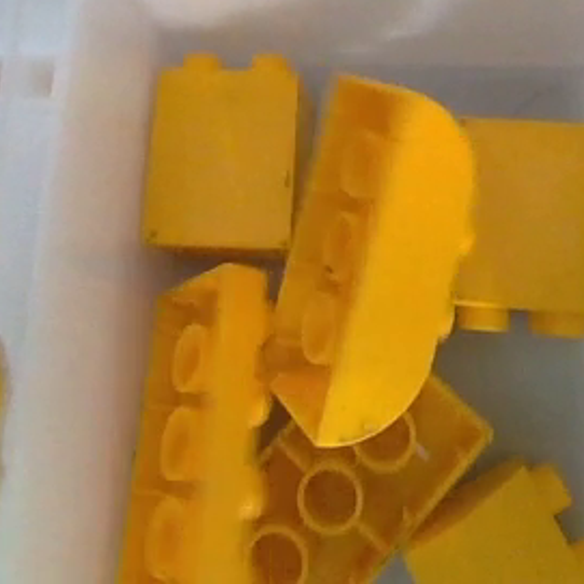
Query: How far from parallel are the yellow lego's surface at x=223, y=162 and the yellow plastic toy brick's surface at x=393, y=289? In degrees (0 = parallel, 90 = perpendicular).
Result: 50 degrees
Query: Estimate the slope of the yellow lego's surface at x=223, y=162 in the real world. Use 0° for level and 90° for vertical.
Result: 0 degrees
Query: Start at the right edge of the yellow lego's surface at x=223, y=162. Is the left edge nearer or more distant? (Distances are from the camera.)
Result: More distant
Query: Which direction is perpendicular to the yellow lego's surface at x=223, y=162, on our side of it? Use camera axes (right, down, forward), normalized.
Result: [-0.14, -0.03, -0.99]
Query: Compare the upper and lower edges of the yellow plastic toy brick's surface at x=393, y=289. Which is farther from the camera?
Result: The lower edge
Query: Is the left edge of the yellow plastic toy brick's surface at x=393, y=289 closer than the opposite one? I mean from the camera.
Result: Yes
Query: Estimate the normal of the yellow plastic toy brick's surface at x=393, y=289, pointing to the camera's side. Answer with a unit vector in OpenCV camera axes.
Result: [0.59, 0.32, -0.75]
